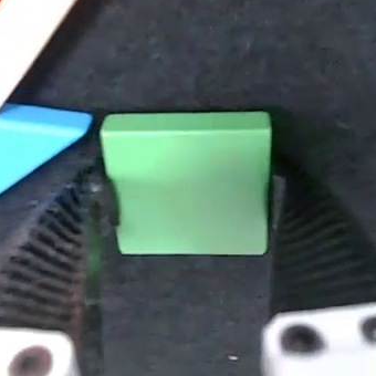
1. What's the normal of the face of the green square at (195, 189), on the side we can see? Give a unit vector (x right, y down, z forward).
x=-0.06, y=0.63, z=-0.78
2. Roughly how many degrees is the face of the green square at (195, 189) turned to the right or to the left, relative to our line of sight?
left by 4 deg
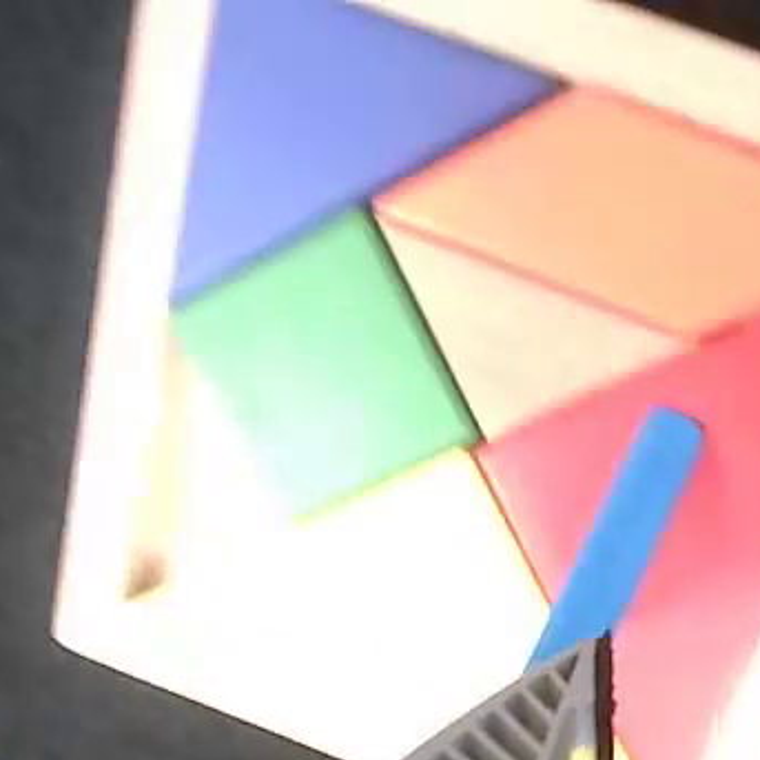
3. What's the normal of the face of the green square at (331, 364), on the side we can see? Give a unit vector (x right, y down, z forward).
x=-0.42, y=0.19, z=-0.89
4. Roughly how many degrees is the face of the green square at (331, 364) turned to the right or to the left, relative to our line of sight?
left by 28 deg
